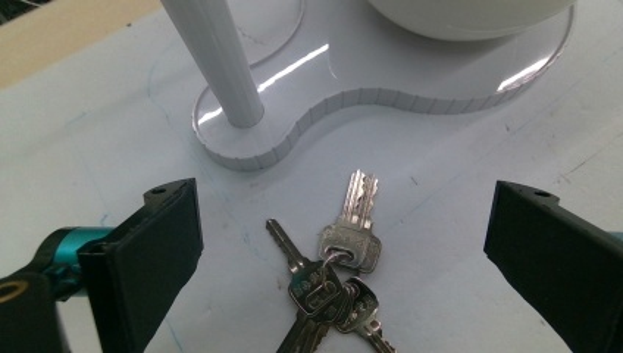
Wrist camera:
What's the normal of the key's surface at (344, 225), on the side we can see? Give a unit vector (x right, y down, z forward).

x=-0.03, y=-0.40, z=-0.92

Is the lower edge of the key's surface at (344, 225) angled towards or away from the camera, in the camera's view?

Towards.

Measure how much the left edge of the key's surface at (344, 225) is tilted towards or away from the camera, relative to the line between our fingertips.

2 deg away.

